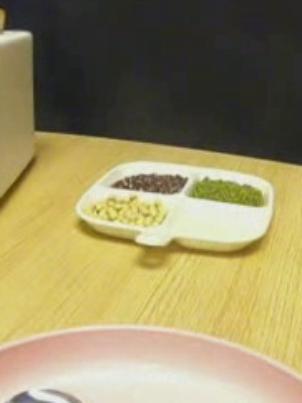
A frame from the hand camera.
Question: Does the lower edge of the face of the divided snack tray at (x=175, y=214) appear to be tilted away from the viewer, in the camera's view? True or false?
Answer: False.

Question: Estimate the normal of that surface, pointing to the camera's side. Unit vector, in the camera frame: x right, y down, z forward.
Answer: x=0.03, y=-0.92, z=-0.40

